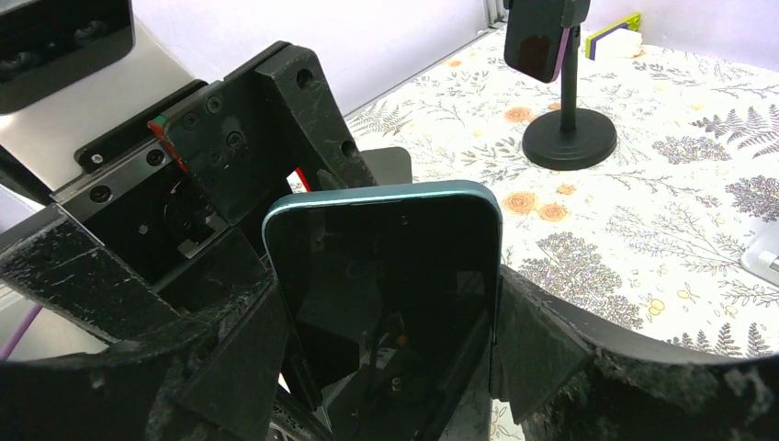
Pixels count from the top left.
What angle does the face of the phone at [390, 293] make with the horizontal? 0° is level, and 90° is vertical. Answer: 72 degrees
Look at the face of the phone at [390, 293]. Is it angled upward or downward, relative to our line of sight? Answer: downward
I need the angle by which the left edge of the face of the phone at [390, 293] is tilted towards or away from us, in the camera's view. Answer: away from us by 3 degrees
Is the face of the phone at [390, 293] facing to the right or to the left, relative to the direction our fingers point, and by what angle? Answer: to the left by 2 degrees
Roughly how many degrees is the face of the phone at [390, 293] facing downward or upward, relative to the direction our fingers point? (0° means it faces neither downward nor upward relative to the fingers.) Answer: upward by 21 degrees
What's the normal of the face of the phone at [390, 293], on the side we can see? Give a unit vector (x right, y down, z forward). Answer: (-0.05, 0.47, -0.88)
